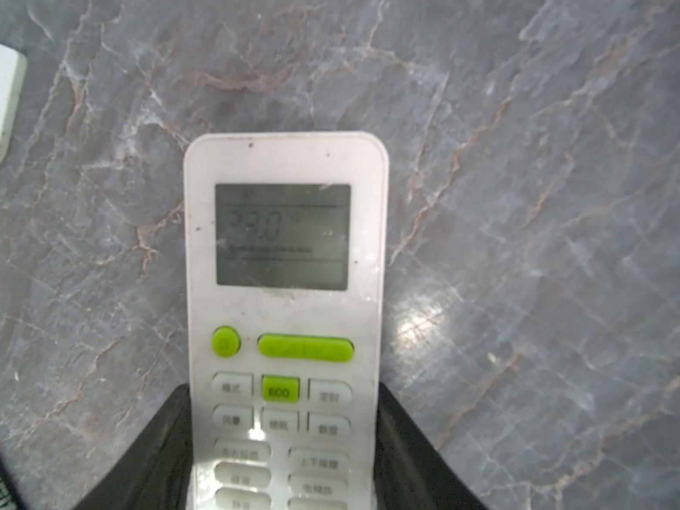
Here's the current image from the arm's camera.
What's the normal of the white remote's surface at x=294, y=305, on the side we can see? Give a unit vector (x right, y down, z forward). x=0.07, y=0.16, z=-0.99
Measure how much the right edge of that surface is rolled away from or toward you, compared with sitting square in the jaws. toward by 8 deg
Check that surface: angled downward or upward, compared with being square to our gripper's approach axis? up
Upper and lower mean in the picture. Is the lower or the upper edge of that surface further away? lower
